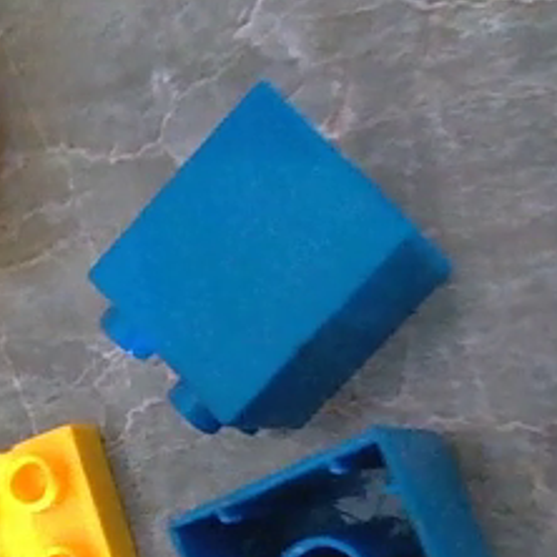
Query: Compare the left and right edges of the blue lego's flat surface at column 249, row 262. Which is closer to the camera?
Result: right
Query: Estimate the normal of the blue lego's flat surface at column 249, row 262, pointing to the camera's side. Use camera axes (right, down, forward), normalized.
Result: x=-0.35, y=-0.16, z=-0.92
